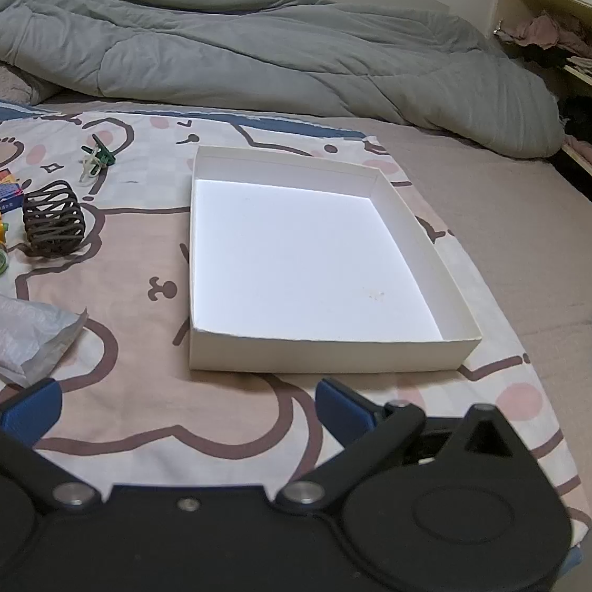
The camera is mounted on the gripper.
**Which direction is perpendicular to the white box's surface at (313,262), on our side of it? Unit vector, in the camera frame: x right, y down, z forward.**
[0.23, -0.70, -0.68]

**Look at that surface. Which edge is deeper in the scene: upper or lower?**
Upper

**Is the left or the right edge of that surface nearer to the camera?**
Left

